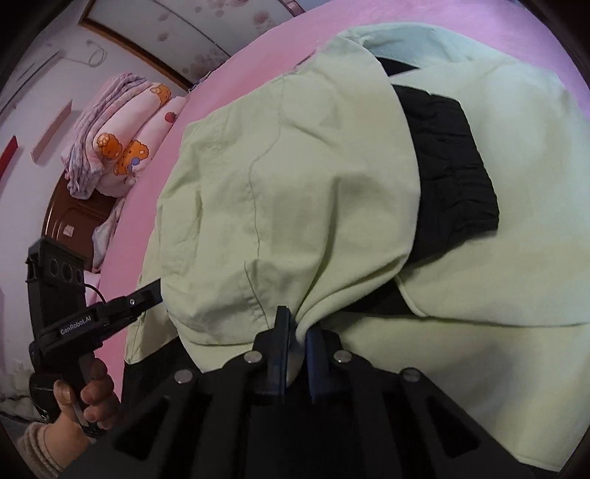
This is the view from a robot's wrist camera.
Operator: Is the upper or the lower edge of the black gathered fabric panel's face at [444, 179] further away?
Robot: the upper edge
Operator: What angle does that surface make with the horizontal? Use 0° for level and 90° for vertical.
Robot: 5 degrees
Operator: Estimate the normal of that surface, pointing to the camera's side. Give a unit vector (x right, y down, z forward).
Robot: [-0.50, -0.34, -0.79]
